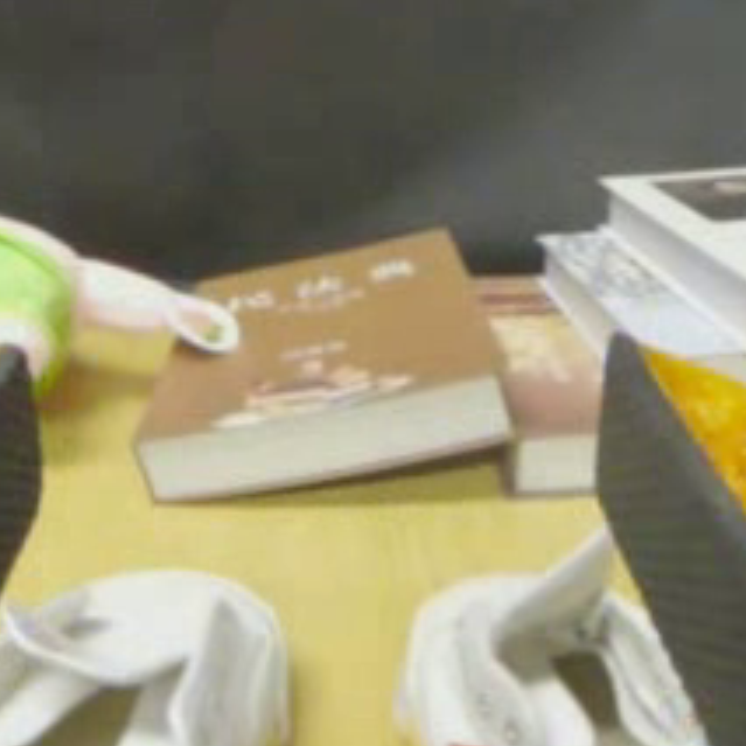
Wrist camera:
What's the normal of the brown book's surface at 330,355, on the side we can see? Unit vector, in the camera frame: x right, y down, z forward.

[-0.22, -0.88, -0.42]

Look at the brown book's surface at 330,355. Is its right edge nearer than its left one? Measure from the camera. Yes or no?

yes

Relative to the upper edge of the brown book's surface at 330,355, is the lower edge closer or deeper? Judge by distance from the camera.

closer

